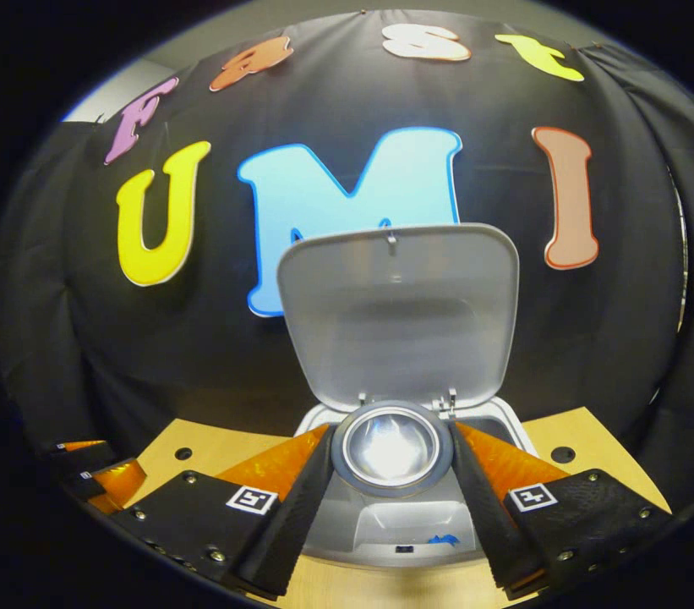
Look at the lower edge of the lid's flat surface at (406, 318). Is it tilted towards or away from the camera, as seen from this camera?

Away

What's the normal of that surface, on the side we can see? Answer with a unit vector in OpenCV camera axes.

[-0.23, 0.39, -0.89]

